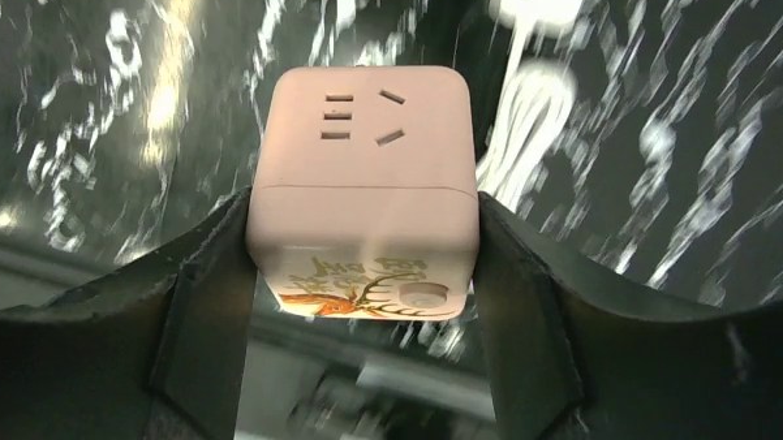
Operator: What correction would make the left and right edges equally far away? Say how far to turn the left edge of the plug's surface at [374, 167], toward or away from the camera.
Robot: turn it 3 deg toward the camera
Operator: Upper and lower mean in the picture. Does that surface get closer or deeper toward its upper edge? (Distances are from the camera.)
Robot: deeper
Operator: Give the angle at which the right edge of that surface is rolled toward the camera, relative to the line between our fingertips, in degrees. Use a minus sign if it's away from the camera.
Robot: 3
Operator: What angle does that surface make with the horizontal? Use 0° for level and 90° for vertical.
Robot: 57 deg
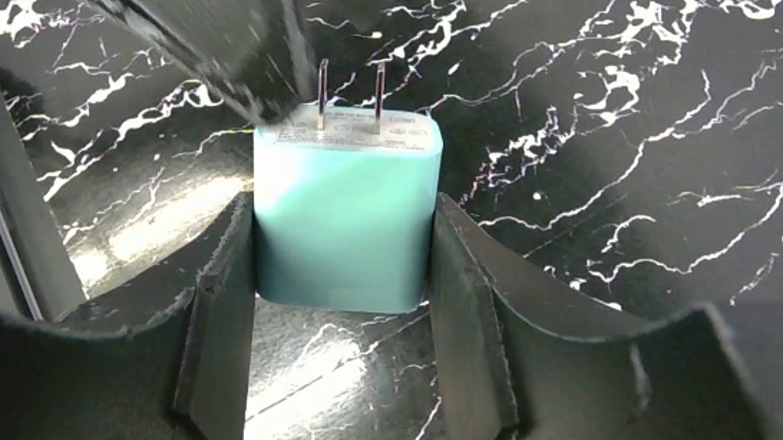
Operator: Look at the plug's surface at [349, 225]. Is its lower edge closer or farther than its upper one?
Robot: farther
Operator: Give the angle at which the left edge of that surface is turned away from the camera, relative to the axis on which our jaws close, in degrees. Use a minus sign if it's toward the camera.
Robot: 1
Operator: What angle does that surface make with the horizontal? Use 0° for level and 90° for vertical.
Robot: 32 deg
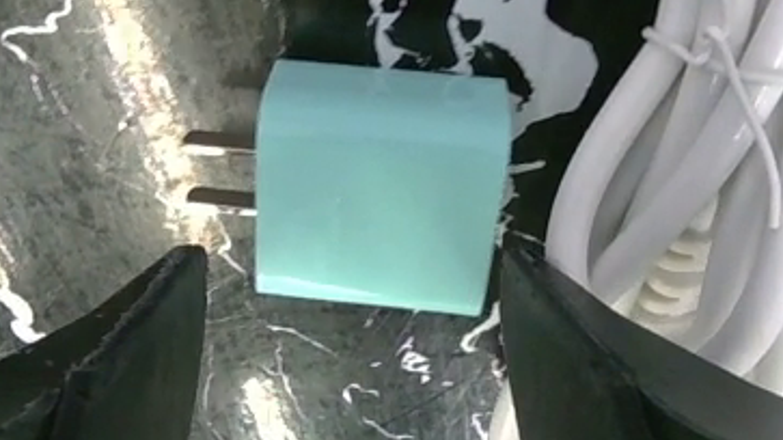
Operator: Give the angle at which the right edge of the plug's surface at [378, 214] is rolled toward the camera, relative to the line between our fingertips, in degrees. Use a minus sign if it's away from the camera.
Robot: 7
